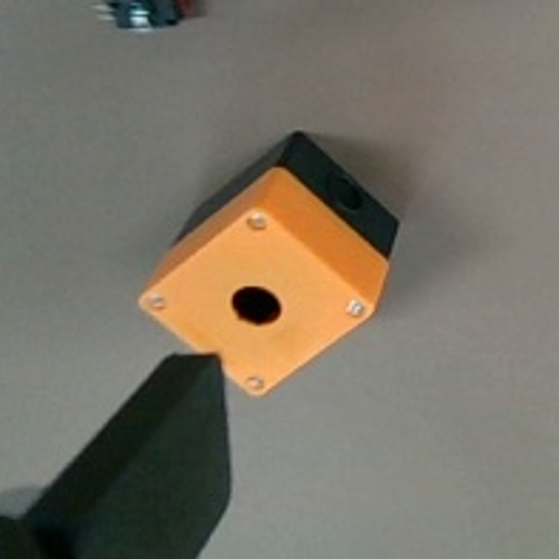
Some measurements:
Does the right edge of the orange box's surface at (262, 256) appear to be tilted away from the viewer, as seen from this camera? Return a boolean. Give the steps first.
Normal (right, down, forward): [-0.24, 0.61, -0.76]
Result: false
